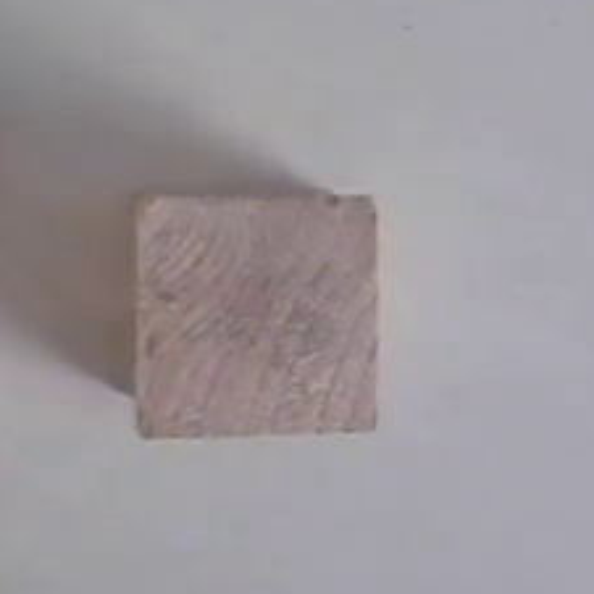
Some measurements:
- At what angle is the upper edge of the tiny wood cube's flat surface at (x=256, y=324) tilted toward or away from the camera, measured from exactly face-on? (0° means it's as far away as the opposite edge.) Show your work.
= Normal (right, down, forward): [0.14, 0.06, -0.99]
Result: Toward the camera by 5 degrees.
